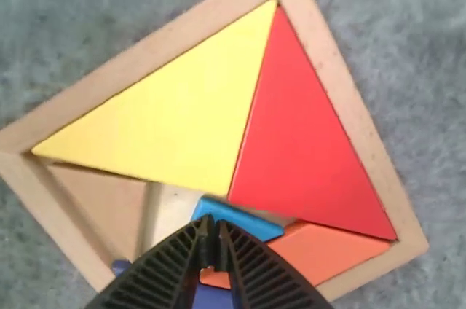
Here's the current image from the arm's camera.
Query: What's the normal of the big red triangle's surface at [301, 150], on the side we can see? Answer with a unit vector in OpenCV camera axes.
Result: x=0.05, y=0.17, z=-0.98
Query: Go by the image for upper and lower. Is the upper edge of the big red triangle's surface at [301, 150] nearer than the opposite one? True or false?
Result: True
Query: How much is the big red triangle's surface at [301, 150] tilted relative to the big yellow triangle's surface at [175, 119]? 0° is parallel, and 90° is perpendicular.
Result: 0 deg
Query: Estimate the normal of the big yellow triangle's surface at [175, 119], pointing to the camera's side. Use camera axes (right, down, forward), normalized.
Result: x=0.05, y=0.18, z=-0.98
